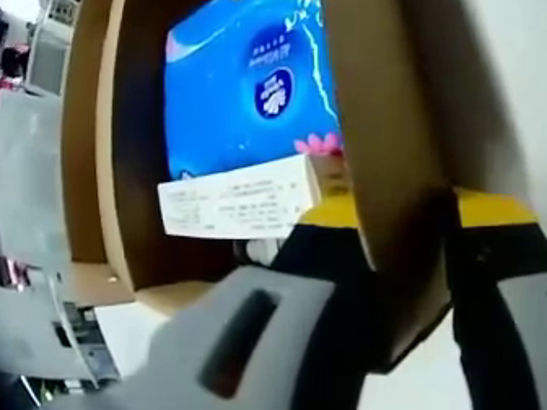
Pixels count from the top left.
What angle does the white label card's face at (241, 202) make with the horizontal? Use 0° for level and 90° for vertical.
1°

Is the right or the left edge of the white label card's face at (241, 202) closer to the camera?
Right

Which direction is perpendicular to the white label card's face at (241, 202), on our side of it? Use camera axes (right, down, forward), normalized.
x=-0.71, y=0.11, z=-0.69

